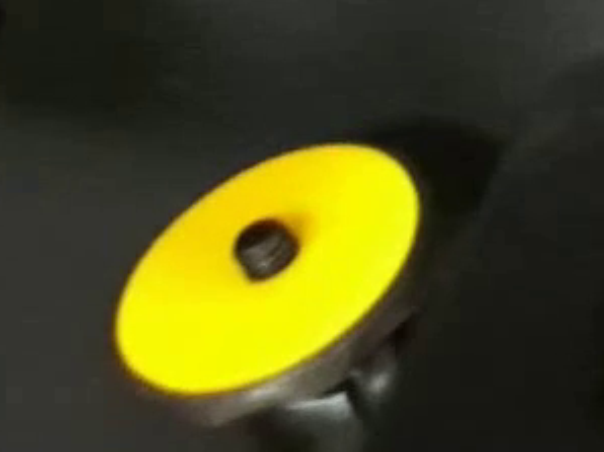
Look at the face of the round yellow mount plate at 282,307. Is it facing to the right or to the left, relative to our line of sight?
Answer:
left
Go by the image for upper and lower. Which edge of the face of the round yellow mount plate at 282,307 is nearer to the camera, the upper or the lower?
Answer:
lower
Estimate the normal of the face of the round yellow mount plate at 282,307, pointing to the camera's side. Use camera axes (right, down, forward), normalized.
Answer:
[-0.40, -0.59, -0.70]
